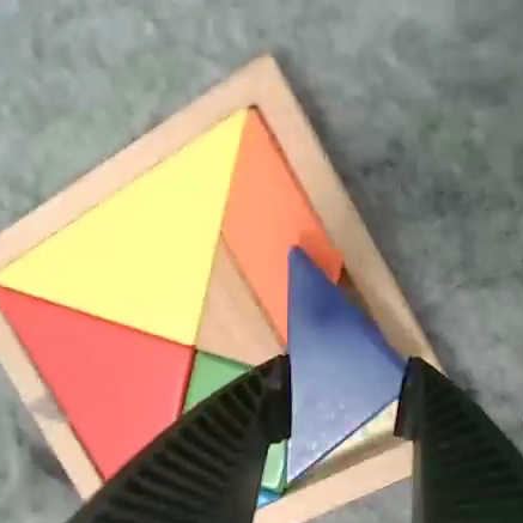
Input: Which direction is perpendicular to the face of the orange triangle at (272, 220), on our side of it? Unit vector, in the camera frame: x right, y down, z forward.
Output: x=-0.28, y=0.08, z=-0.96
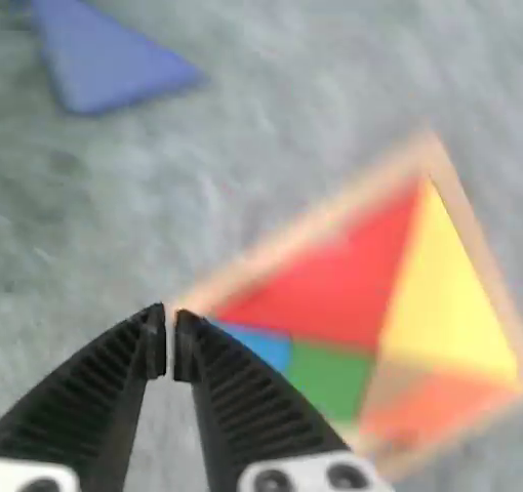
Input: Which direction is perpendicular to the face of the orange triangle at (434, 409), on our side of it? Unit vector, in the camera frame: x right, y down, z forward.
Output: x=0.25, y=0.32, z=-0.91
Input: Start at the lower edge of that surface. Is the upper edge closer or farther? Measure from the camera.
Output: Closer
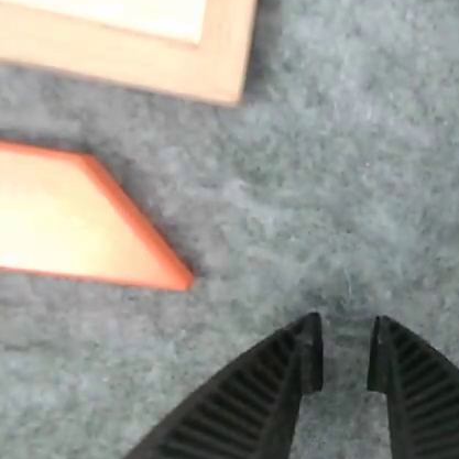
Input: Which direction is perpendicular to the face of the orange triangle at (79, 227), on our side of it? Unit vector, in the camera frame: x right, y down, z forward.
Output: x=-0.11, y=0.15, z=-0.98
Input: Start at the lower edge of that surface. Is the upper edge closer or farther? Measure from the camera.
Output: Closer
